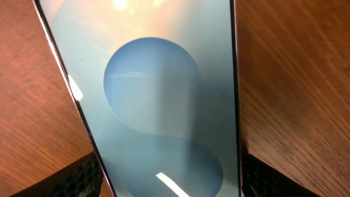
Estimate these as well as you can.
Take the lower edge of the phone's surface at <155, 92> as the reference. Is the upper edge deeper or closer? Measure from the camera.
Closer.
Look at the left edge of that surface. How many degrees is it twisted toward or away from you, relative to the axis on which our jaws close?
Away from me by 1°.
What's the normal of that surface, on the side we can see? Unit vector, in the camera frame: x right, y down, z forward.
x=-0.03, y=0.33, z=-0.94
